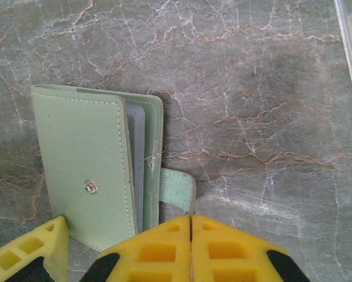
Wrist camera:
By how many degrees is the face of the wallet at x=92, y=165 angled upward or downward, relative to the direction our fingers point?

up by 7 degrees

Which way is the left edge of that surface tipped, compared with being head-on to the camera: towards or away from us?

away

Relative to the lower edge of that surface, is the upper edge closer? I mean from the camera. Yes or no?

yes

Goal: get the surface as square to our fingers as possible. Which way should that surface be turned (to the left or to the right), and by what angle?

turn it right by 24 degrees

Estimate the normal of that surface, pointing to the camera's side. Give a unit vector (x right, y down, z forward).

[-0.46, 0.31, -0.83]

